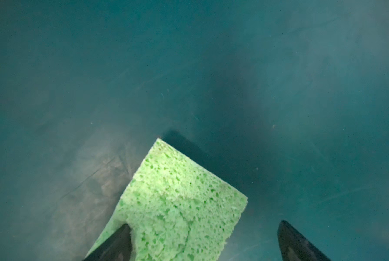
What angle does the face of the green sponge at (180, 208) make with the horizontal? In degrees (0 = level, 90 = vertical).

7°

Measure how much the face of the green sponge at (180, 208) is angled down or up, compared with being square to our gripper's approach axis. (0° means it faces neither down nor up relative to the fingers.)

up by 32°

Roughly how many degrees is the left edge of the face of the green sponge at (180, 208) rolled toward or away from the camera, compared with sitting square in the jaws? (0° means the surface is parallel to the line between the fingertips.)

toward by 10°

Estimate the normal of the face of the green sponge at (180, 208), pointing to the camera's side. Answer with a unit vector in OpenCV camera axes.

[0.11, -0.18, -0.98]

